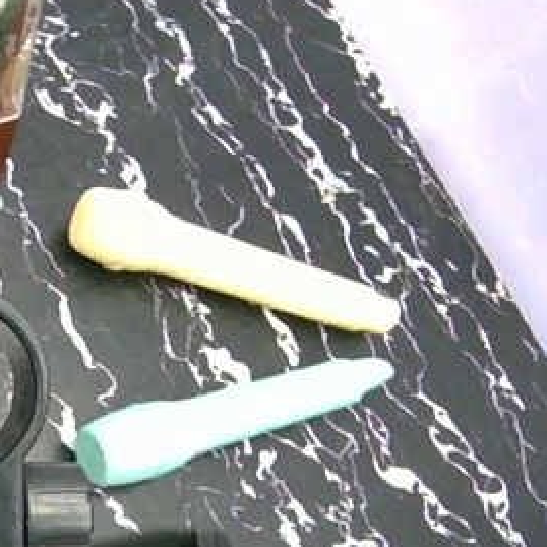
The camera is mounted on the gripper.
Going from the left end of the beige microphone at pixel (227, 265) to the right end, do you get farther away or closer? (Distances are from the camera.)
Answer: Farther away.
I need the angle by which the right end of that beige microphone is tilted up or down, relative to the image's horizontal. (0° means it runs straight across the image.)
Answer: Down by 19 deg.
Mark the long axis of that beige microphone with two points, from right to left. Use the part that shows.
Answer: (397, 323) and (73, 213)
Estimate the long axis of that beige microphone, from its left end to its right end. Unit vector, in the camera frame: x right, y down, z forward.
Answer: x=0.76, y=0.30, z=0.58
